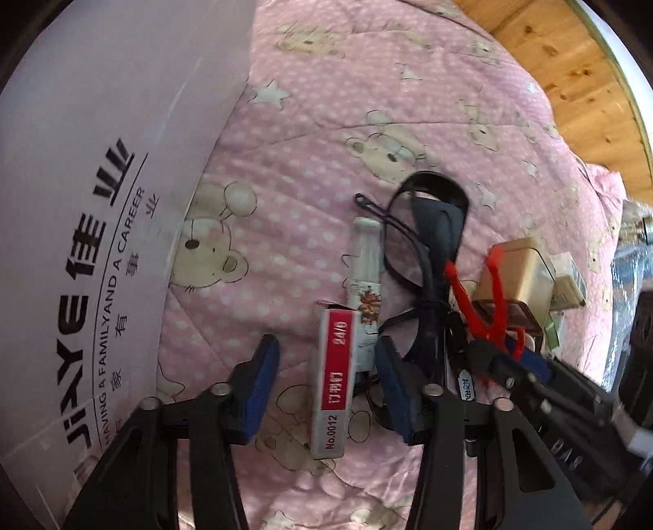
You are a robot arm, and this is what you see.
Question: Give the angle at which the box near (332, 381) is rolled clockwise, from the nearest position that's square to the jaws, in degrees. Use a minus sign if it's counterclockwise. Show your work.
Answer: Ends: upper (339, 303); lower (325, 459)
Axis, lower to upper (right, down, forward): [0.08, -0.99, 0.13]
Fingers: [-0.01, -0.22, 0.97]
Result: 4

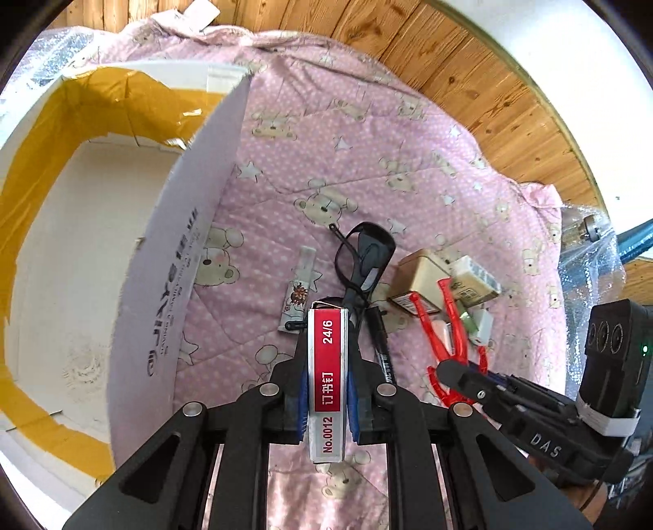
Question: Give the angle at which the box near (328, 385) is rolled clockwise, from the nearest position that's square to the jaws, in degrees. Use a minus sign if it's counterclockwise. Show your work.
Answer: Ends: upper (325, 307); lower (330, 462)
Axis, lower to upper (right, down, forward): [-0.03, -0.99, 0.15]
Fingers: [-0.01, -0.22, 0.97]
Result: -2

